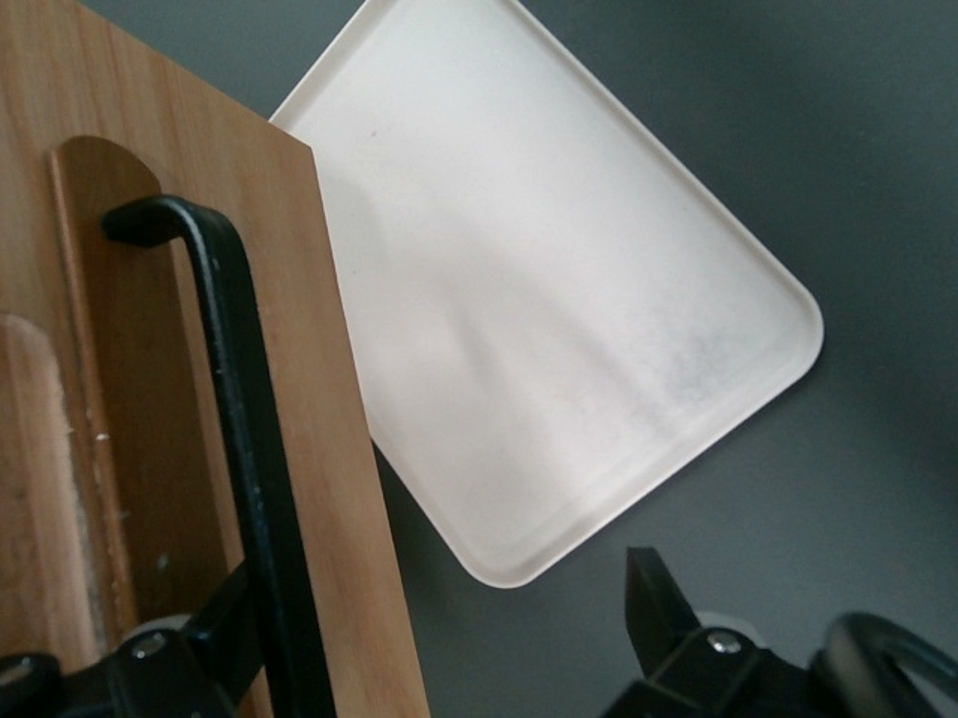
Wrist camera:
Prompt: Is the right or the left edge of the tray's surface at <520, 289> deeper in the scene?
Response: the left edge

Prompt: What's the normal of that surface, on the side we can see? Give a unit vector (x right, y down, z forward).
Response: x=-0.35, y=0.00, z=-0.94

